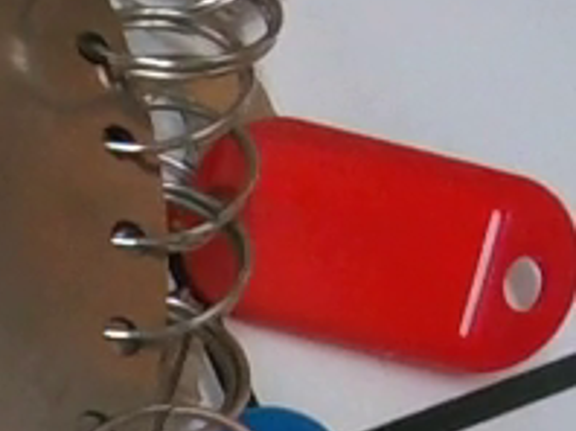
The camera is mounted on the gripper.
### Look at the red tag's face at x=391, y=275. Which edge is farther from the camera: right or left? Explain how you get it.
Normal (right, down, forward): (0.59, -0.24, -0.77)
Result: Right

